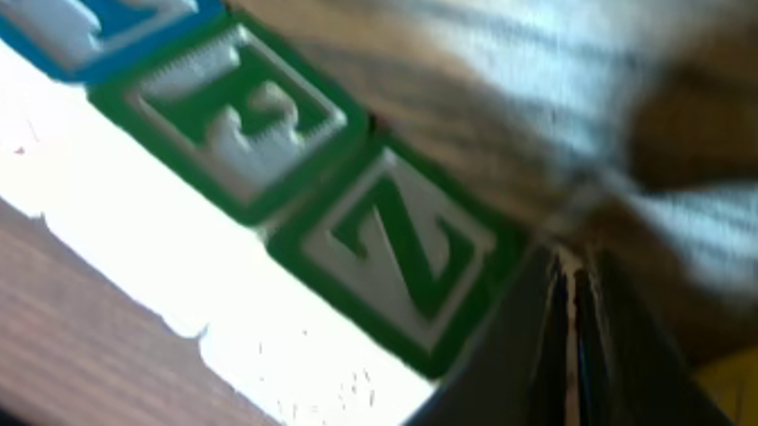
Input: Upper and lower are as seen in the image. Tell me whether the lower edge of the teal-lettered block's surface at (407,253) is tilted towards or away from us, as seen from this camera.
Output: Towards us
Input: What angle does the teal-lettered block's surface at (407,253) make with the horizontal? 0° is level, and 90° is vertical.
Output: 89°
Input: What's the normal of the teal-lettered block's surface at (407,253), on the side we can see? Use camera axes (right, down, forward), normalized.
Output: [0.37, -0.49, -0.79]
